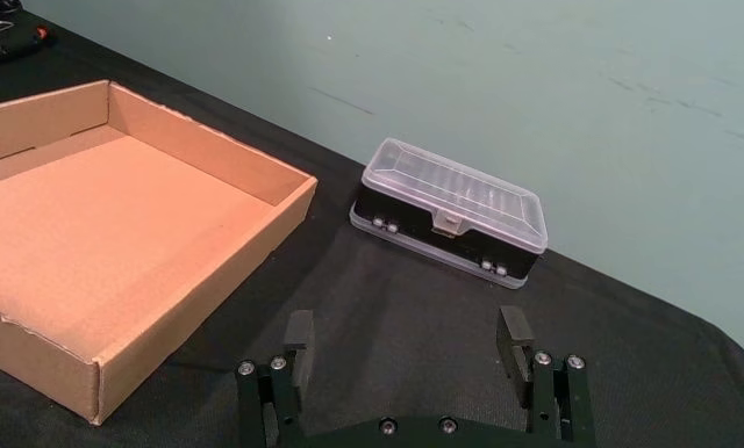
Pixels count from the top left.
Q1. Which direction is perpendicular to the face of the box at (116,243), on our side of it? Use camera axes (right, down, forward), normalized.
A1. (0.31, -0.78, -0.54)

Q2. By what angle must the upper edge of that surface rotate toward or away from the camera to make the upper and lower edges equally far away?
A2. turn it 49° toward the camera

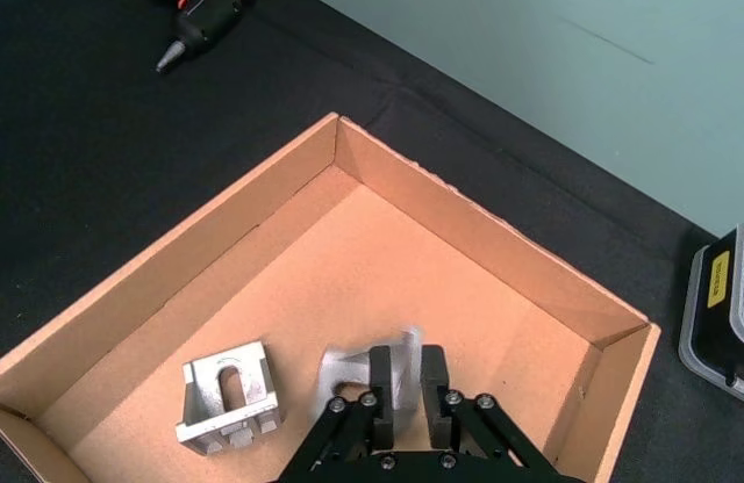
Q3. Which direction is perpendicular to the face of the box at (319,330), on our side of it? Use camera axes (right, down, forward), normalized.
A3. (0.16, -0.51, -0.84)

